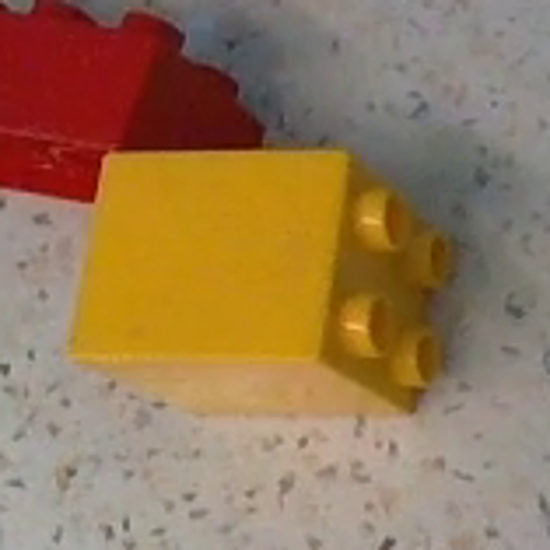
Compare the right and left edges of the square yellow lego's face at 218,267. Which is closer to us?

The right edge

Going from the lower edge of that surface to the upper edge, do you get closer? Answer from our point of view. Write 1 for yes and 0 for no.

0

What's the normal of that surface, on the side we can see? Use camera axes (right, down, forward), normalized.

[-0.47, -0.33, -0.82]

